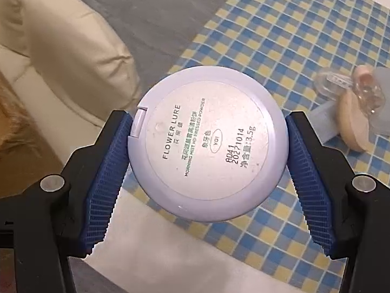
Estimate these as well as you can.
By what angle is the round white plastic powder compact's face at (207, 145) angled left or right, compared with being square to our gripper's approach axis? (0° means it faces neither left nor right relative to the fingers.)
0 deg.
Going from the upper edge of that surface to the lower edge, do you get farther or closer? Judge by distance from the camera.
Closer.
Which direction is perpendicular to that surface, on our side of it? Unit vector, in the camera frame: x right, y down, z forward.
x=-0.02, y=-0.15, z=-0.99
